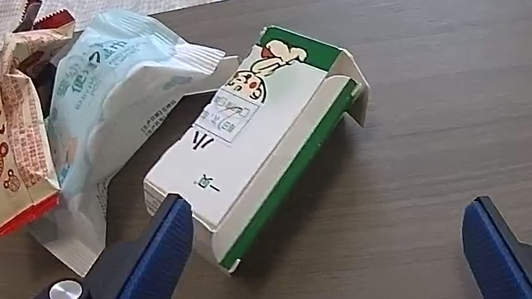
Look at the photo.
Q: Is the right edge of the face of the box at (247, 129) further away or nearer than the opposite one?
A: Nearer.
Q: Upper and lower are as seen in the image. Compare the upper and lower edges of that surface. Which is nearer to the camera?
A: Lower.
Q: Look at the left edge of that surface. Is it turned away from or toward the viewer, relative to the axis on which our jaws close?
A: Away.
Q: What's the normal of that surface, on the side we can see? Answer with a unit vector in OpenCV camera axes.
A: [-0.32, -0.52, -0.80]
